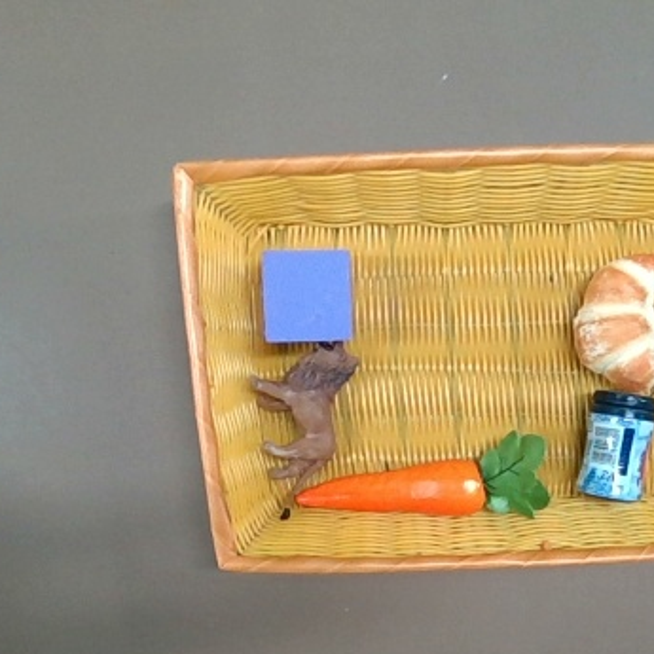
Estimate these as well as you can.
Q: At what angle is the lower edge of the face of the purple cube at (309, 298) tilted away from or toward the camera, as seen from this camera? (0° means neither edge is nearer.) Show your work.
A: Normal (right, down, forward): x=-0.06, y=-0.04, z=-1.00
Result: 5 degrees toward.
